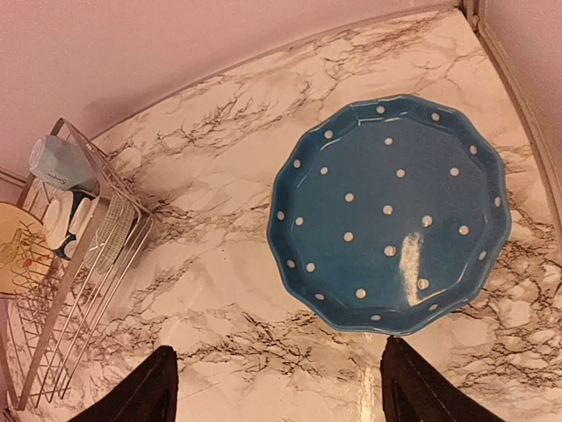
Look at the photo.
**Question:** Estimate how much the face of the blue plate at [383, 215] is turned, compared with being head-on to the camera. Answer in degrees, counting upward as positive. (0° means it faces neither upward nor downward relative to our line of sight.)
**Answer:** 18

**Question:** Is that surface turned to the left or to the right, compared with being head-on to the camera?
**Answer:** To the left.

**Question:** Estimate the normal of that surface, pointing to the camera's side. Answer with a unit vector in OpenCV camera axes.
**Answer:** (-0.49, -0.31, -0.81)

